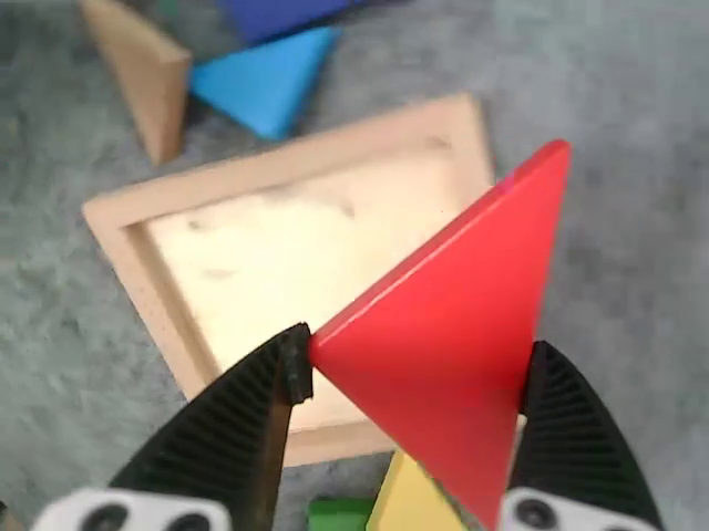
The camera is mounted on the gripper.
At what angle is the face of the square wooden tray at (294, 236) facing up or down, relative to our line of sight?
24° down
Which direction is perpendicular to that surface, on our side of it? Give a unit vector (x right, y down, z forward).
[-0.01, 0.46, -0.89]
